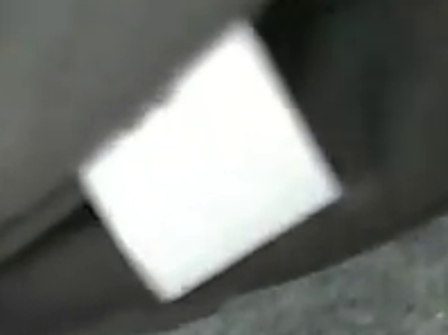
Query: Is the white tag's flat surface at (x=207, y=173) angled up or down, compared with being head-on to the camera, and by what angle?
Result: down by 7°
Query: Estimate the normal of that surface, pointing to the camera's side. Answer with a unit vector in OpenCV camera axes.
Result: (0.00, 0.11, -0.99)
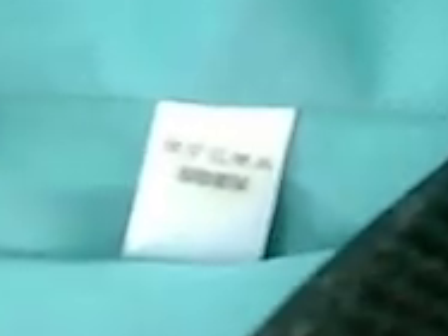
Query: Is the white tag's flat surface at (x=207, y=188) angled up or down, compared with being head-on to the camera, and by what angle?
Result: down by 26°
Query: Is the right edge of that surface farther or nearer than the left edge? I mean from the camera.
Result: nearer
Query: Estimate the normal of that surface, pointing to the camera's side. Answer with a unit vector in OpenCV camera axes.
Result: (-0.34, 0.39, -0.86)
